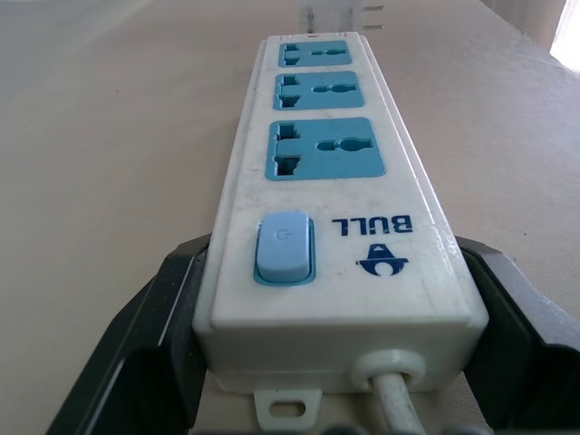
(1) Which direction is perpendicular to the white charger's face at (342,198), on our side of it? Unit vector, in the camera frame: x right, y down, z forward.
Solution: [-0.05, -0.72, -0.69]
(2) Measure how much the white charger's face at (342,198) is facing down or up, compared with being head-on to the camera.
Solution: 50 deg up.
